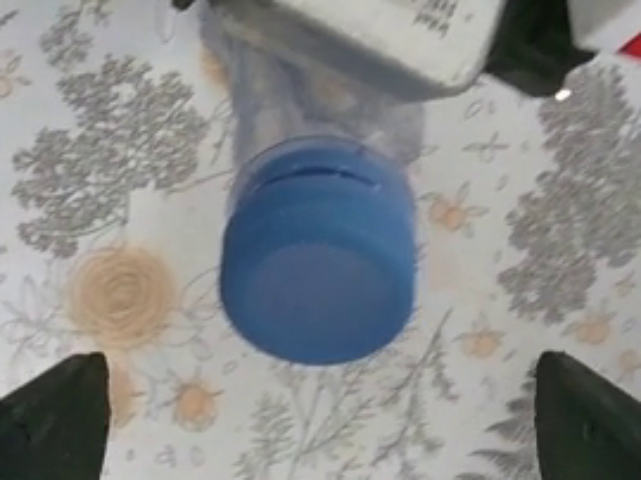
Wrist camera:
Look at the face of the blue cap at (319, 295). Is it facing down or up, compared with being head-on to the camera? down
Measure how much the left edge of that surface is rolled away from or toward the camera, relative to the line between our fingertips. 4 degrees toward the camera
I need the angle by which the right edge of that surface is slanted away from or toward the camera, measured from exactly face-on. 5 degrees away from the camera
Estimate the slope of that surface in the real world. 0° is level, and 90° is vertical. 31 degrees
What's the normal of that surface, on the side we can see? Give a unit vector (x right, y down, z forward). x=0.06, y=0.58, z=-0.81
